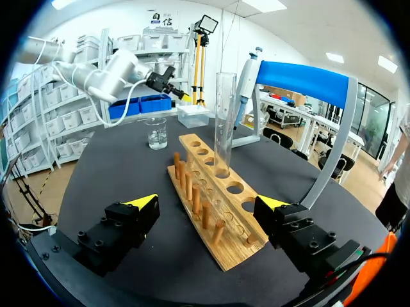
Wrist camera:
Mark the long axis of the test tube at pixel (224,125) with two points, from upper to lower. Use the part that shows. (226,72) and (220,177)
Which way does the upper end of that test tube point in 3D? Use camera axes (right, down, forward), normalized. [-0.01, -0.84, -0.54]
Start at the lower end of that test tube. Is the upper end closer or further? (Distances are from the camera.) Closer
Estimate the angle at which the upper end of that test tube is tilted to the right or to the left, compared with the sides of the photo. 3 deg to the right
